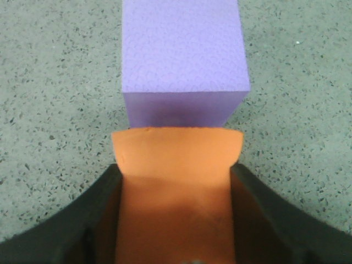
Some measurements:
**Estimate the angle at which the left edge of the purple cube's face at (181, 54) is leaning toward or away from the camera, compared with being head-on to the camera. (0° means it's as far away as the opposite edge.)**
toward by 6°

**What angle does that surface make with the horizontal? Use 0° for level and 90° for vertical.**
0°

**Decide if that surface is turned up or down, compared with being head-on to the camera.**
up

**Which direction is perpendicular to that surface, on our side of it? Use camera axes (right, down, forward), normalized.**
[0.07, -0.30, -0.95]

